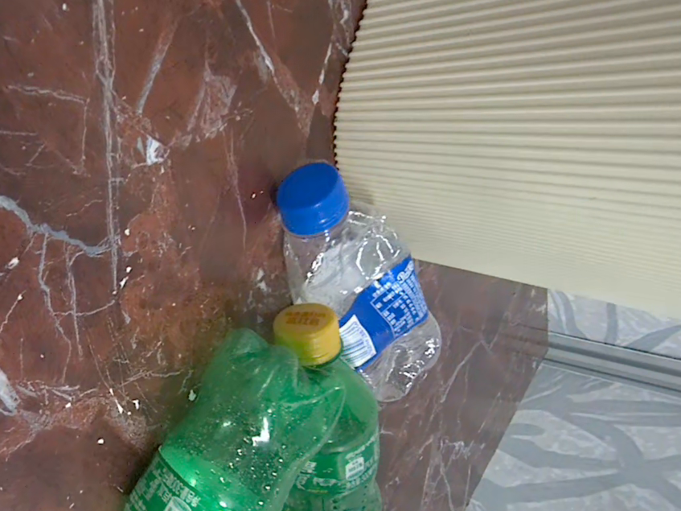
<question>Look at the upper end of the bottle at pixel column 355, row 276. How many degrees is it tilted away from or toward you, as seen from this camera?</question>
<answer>44° toward</answer>
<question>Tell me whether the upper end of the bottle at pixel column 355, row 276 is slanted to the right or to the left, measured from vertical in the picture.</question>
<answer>left</answer>
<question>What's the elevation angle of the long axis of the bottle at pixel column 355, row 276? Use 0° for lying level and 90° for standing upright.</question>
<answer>12°</answer>
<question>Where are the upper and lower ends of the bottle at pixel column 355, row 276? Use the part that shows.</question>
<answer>column 291, row 173 and column 425, row 386</answer>
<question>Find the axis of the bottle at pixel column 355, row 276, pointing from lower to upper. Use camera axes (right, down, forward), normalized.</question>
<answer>x=-0.41, y=-0.65, z=-0.64</answer>
